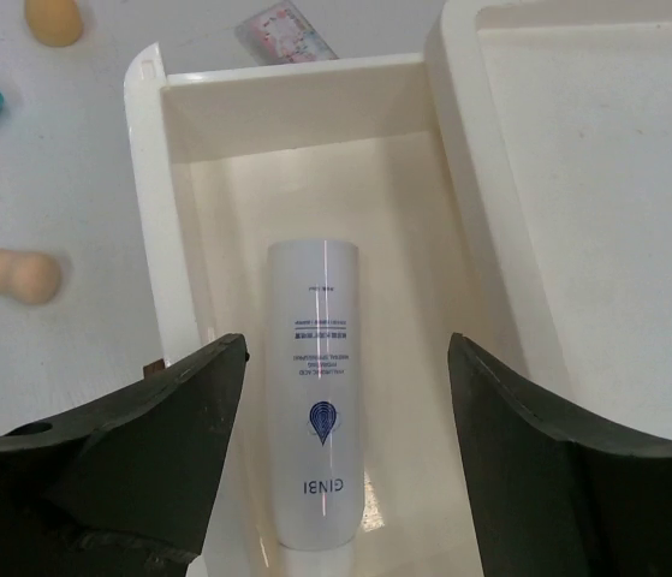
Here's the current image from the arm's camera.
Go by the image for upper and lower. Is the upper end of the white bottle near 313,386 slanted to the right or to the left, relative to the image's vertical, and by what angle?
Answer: 3 deg left.
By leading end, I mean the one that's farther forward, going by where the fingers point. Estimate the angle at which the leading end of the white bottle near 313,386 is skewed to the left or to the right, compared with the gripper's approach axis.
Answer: 5 deg left.
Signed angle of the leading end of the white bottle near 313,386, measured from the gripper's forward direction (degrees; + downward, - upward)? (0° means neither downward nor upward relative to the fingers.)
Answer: -32
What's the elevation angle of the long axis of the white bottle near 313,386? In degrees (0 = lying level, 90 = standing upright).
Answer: 3 deg.
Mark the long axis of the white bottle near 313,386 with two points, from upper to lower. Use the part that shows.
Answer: 305,239 and 323,549
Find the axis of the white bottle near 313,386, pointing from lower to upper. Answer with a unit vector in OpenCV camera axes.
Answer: (-0.06, -0.99, 0.14)
